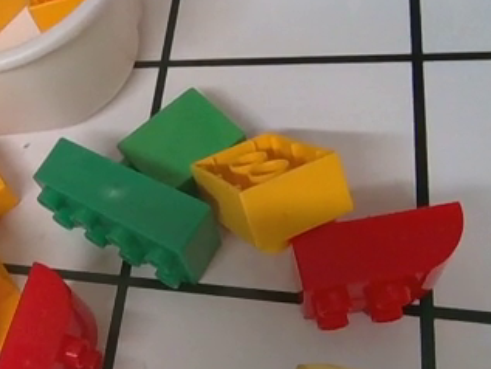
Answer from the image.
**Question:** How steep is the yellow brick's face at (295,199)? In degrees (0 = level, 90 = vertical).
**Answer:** 43°

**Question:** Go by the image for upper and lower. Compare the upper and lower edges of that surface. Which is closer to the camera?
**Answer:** the upper edge

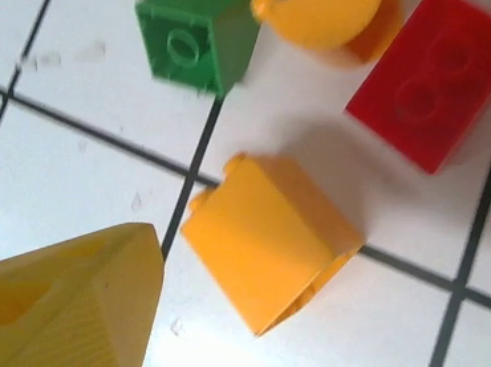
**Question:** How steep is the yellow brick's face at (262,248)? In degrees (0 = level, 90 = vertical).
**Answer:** 0°

